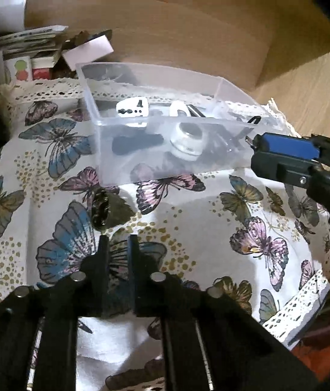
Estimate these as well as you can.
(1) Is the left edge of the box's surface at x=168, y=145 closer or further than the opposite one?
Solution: Closer
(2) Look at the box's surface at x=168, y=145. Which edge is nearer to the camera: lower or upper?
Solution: Upper
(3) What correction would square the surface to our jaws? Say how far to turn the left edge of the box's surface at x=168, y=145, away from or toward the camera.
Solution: Turn it away from the camera by 15 deg
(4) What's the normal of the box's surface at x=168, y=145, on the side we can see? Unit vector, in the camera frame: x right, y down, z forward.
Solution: x=0.37, y=0.83, z=-0.41
